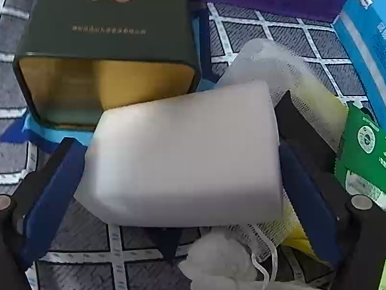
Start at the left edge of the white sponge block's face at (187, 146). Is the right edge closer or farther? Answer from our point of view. closer
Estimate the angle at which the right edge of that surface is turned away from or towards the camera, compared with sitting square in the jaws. 19 degrees towards the camera
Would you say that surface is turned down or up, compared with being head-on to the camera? up
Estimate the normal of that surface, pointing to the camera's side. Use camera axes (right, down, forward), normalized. x=-0.29, y=-0.48, z=-0.83
